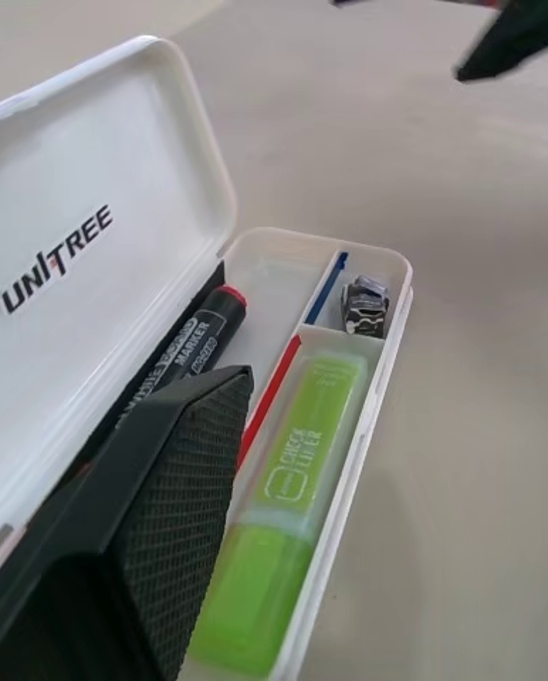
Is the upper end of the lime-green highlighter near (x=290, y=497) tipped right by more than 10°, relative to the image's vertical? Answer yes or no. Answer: yes
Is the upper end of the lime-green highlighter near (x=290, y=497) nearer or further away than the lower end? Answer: further away
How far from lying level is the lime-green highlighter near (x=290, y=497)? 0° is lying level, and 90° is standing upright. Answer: 2°
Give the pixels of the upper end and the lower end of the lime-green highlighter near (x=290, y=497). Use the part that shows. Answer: (x=342, y=351) and (x=228, y=669)
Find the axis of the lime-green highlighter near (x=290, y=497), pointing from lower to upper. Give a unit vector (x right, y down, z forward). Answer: (0.32, -0.67, 0.67)
